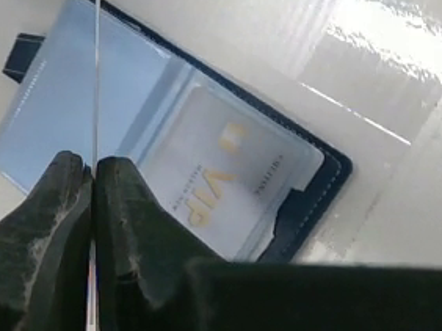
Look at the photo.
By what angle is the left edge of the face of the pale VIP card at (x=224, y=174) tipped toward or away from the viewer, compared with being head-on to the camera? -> 18° away
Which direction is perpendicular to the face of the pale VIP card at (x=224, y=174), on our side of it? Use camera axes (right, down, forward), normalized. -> x=-0.32, y=-0.06, z=-0.95
